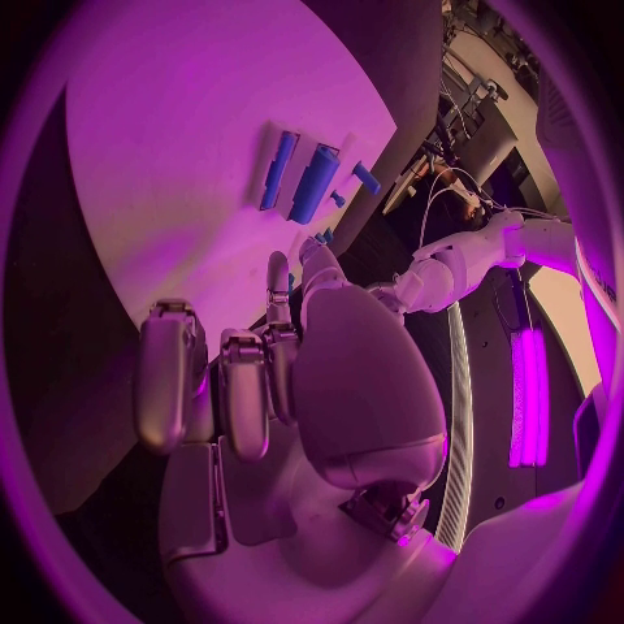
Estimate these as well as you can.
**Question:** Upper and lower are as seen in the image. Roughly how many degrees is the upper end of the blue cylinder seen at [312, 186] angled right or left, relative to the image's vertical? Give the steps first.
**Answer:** Ends: upper [329, 150]; lower [296, 222]
Result: 25° right

